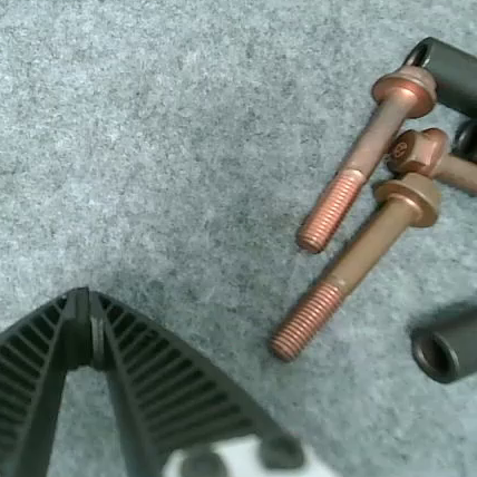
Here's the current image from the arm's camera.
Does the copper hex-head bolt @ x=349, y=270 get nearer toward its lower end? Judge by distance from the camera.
yes
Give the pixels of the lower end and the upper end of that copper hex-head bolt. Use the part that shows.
x=277, y=356 and x=427, y=177
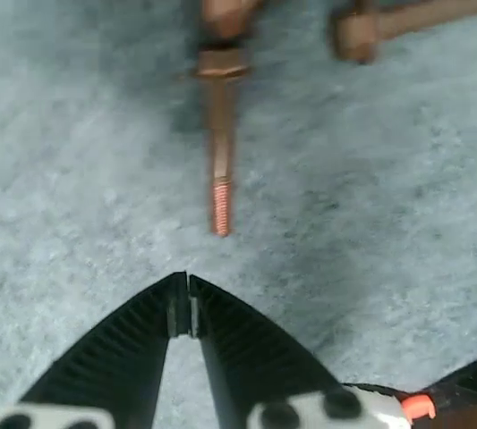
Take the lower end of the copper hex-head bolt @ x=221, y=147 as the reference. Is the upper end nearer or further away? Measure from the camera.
nearer
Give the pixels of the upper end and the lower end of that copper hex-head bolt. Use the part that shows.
x=219, y=49 and x=222, y=236
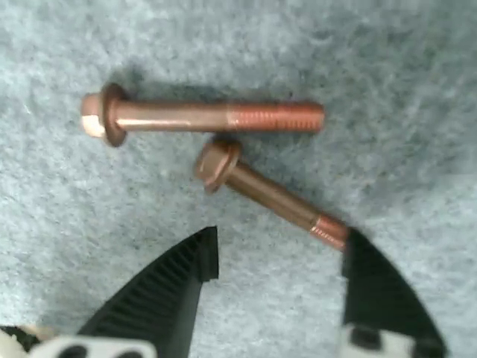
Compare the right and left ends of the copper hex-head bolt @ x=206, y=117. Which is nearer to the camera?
the right end
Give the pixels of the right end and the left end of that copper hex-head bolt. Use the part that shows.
x=323, y=119 and x=81, y=114
